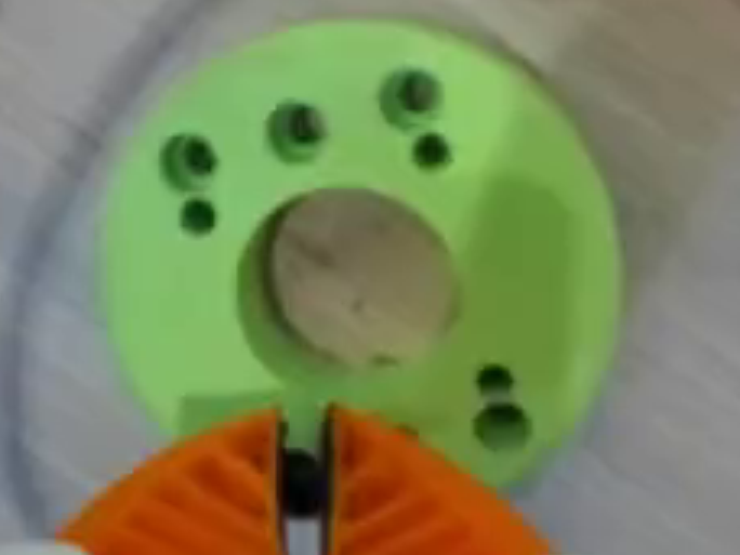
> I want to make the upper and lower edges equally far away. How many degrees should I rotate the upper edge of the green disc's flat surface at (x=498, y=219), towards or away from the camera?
turn it 14 deg away from the camera
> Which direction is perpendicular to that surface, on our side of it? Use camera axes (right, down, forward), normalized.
x=-0.10, y=0.29, z=-0.95
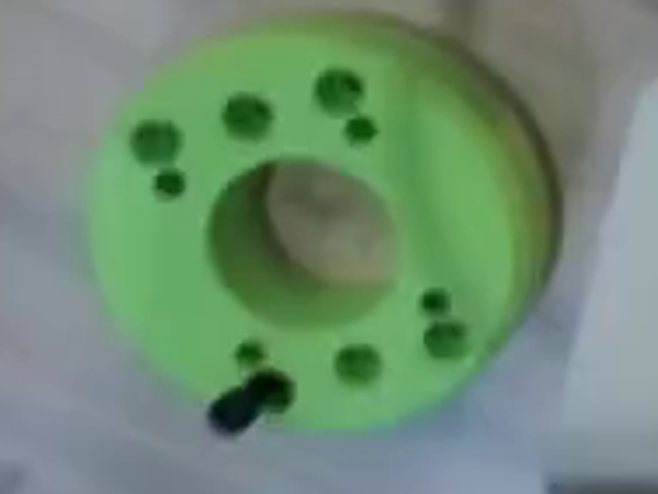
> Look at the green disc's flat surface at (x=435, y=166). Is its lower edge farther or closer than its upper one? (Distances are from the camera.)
farther
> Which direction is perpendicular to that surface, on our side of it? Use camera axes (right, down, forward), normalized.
x=-0.39, y=0.40, z=-0.83
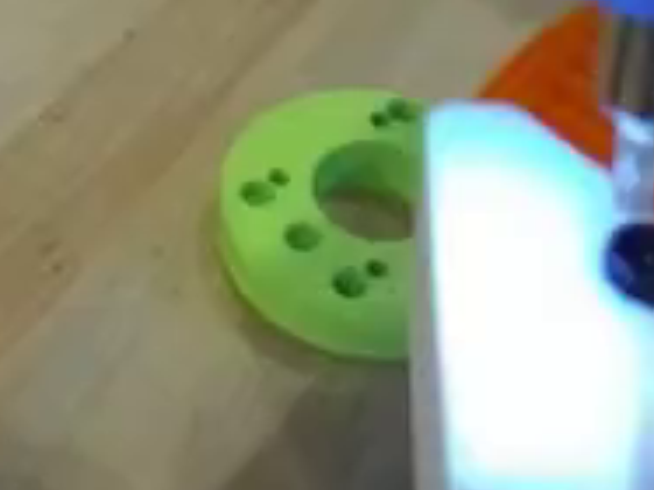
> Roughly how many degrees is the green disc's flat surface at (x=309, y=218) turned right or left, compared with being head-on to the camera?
8 deg right
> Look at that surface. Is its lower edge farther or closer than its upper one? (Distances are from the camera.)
closer
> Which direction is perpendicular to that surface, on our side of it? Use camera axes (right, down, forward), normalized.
x=0.11, y=-0.64, z=-0.76
